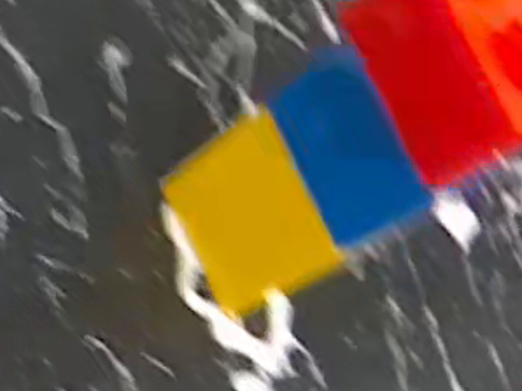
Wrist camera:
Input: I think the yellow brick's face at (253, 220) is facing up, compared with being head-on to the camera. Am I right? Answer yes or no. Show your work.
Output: Normal (right, down, forward): [-0.67, 0.31, -0.68]
Result: No.
